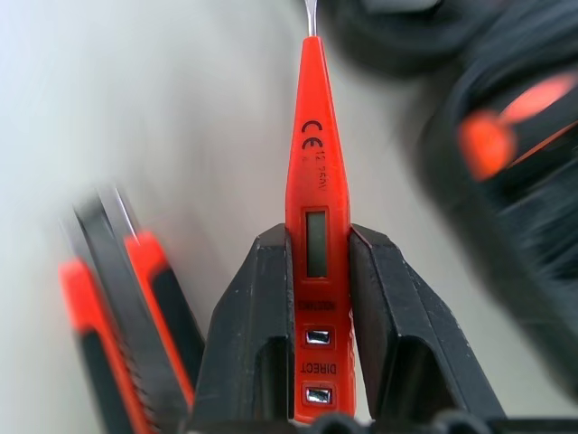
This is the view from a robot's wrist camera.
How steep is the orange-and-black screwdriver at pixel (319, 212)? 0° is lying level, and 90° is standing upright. 13 degrees
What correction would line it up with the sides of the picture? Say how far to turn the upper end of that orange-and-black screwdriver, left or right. Turn it 2 degrees right
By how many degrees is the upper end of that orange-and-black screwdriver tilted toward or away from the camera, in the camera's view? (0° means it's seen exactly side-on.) 7 degrees away from the camera
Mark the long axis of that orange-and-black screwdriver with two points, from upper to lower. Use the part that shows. (310, 0) and (326, 422)
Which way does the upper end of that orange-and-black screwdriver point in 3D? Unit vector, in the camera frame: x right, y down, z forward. x=-0.03, y=-1.00, z=0.08
